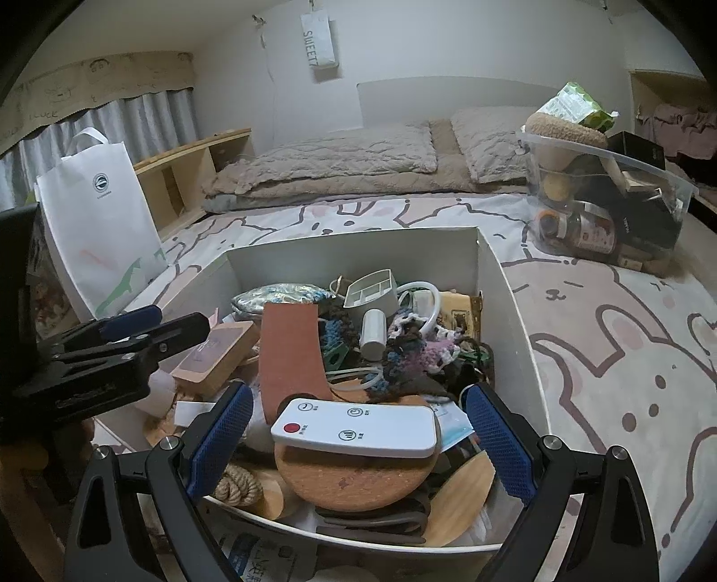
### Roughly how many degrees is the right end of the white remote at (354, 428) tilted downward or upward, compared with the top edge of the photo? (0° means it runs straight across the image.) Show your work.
Ends: right (437, 432); left (272, 417)
Result: 5° downward

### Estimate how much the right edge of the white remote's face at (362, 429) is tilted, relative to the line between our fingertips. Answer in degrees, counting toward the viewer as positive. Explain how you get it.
Normal (right, down, forward): (-0.04, -0.98, -0.18)
Line between the fingertips: (1.00, 0.00, -0.01)
Result: 2

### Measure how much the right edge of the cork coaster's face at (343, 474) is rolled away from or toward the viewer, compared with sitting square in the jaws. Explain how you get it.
Normal (right, down, forward): (-0.17, -0.84, -0.51)
Line between the fingertips: (1.00, 0.00, -0.01)
Result: 10° toward the viewer

